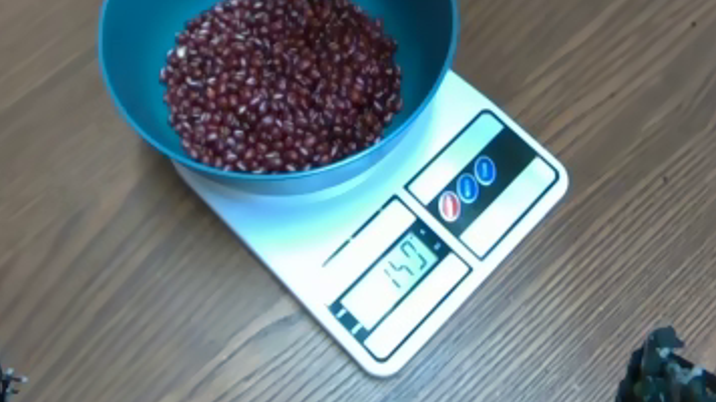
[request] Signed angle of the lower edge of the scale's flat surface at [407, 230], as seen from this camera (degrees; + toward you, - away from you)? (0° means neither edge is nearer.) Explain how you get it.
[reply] Normal (right, down, forward): x=0.06, y=-0.28, z=-0.96
Result: 14
